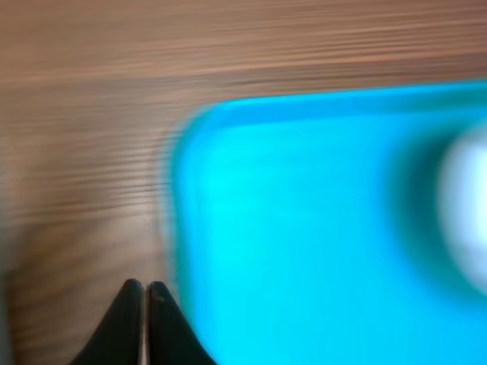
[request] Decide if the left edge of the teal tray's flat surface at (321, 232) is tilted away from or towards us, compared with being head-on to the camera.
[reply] towards
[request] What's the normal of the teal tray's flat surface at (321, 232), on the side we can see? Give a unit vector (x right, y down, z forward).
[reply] (0.35, -0.06, -0.94)
